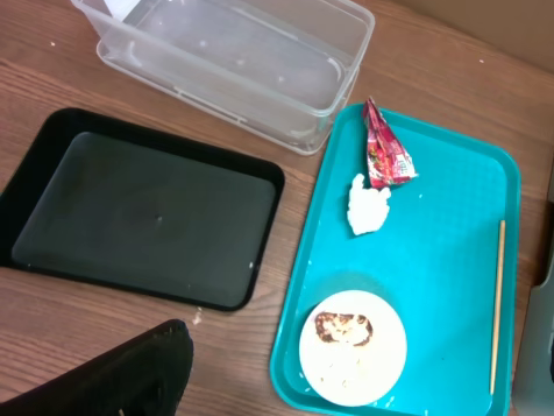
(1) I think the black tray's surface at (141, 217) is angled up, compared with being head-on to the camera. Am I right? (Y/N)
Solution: Y
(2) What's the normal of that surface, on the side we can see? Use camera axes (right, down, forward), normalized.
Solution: [0.03, -0.31, -0.95]
